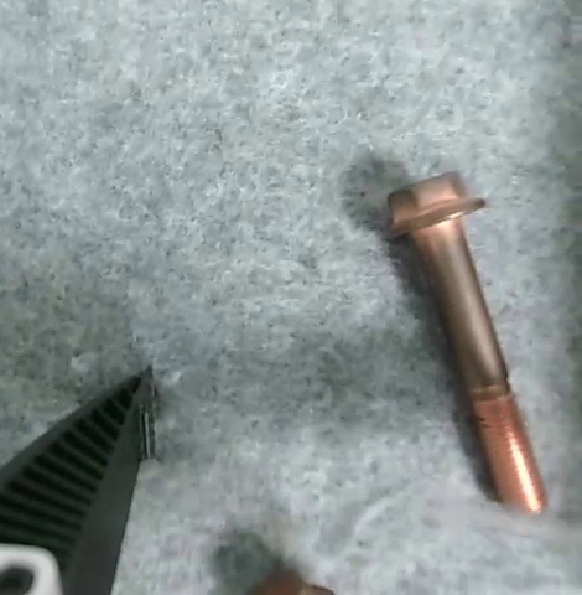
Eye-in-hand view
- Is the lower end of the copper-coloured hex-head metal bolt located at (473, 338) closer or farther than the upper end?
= Farther
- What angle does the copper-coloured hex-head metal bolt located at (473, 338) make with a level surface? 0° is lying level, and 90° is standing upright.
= 4°
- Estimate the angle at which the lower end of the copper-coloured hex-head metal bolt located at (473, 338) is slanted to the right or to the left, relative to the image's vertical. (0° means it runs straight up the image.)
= Right by 18°
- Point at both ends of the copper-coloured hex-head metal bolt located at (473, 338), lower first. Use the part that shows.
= (528, 512) and (423, 181)
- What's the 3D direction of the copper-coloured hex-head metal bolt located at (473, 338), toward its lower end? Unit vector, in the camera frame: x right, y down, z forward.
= [0.31, 0.94, 0.11]
